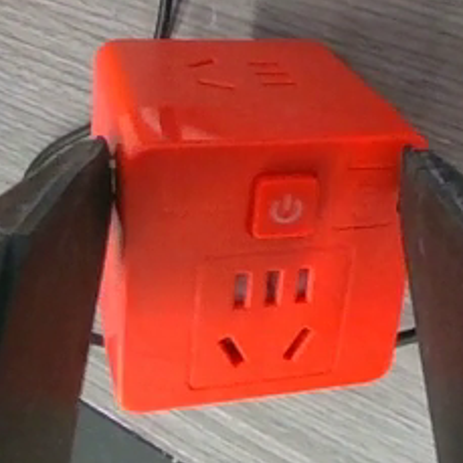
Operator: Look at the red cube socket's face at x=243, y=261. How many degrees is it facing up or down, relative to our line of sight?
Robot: Down by 32°
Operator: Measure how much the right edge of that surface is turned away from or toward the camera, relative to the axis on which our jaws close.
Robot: Away by 16°
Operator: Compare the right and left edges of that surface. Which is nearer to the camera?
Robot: Left
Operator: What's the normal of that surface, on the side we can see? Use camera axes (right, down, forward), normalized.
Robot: (0.24, 0.48, -0.84)
